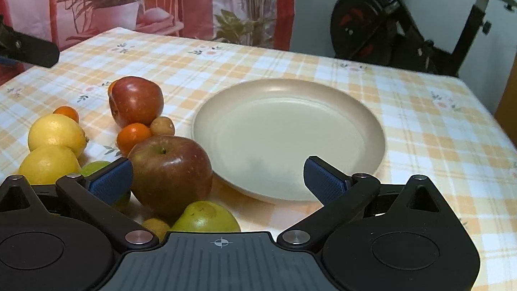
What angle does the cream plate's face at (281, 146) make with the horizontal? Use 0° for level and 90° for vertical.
2 degrees
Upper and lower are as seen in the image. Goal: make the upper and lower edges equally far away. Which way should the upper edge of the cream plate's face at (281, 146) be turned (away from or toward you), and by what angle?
turn it toward me by 48 degrees
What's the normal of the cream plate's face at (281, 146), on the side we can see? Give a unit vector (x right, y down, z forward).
[0.05, -0.74, -0.67]
